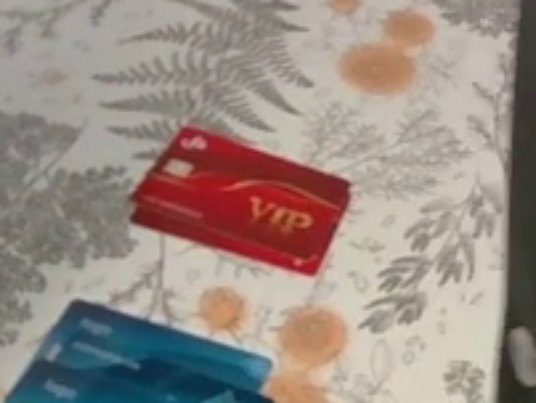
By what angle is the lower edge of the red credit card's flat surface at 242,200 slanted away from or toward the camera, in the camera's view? toward the camera by 42°
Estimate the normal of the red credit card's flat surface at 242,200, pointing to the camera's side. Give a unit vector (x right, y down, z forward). (0.06, -0.67, -0.74)
